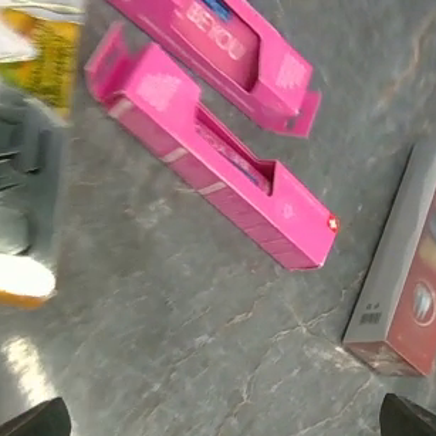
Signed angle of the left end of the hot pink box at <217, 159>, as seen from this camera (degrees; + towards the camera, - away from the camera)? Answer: 17
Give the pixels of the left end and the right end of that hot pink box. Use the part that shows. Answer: <96, 47> and <325, 260>
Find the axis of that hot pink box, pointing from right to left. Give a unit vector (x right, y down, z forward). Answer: x=-0.72, y=-0.61, z=-0.34
